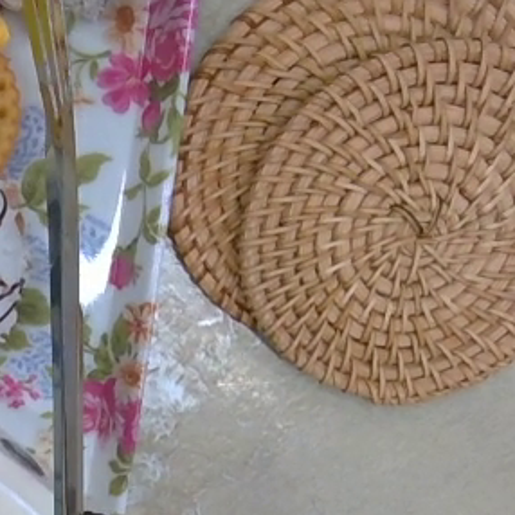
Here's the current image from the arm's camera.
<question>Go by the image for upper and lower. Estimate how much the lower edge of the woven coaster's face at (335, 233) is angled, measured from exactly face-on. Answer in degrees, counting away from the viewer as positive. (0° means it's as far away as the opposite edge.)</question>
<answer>3</answer>
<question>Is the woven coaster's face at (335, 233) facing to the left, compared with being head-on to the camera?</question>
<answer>No</answer>
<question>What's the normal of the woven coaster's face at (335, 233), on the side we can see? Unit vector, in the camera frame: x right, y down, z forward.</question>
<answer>x=0.30, y=0.07, z=-0.95</answer>
